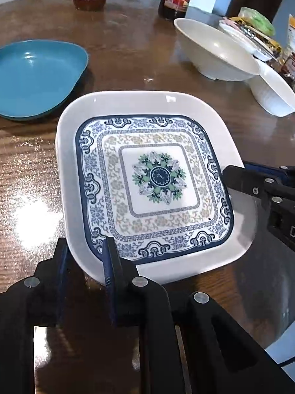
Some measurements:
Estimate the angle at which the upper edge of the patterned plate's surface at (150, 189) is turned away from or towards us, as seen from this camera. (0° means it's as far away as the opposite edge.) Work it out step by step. Normal (right, down, forward): (0.28, -0.31, -0.91)
Result: Away by 21 degrees
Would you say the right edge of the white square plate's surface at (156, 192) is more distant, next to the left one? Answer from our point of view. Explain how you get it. Normal (right, down, forward): (0.28, -0.30, -0.91)
Result: Yes
